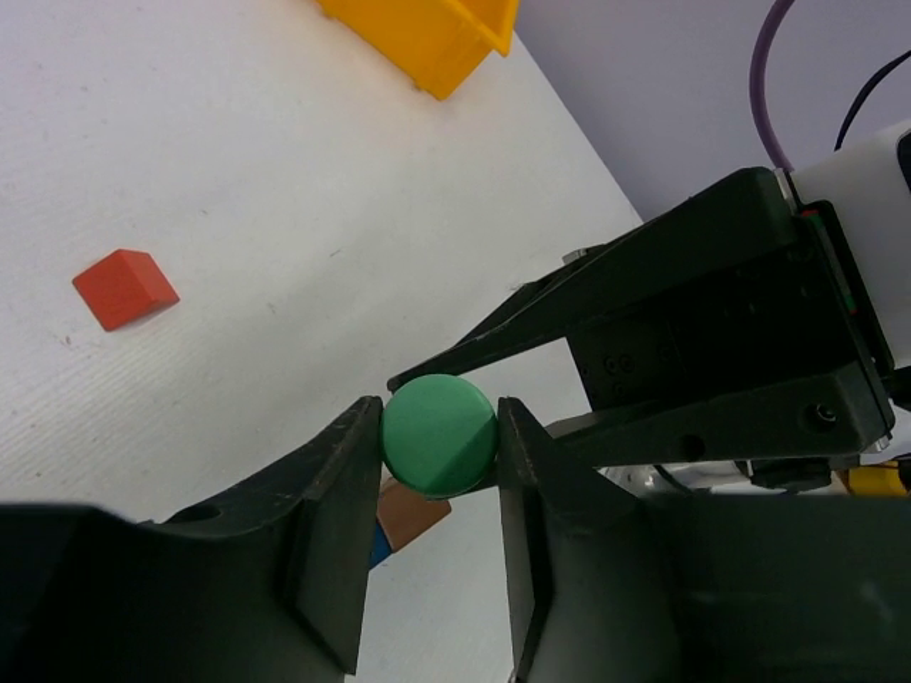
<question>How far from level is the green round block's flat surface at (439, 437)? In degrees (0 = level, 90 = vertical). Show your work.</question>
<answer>Normal (right, down, forward): (0.00, -0.29, -0.96)
Up: (0.61, -0.32, -0.73)
Result: 38 degrees</answer>
